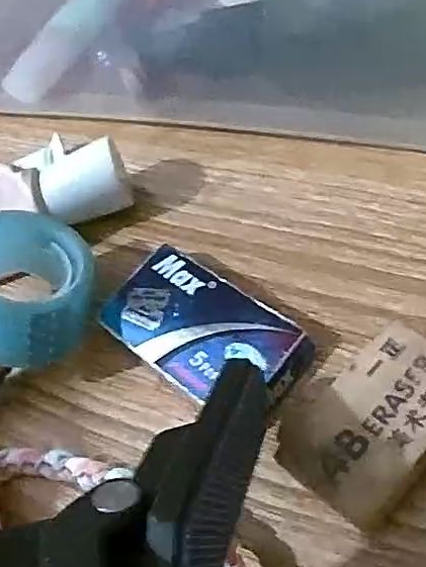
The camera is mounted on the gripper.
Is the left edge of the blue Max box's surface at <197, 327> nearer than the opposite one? no
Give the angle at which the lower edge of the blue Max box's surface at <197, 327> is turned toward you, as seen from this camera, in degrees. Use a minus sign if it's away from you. 30
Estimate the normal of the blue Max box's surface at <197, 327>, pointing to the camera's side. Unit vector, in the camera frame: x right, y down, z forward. [-0.31, -0.53, -0.79]
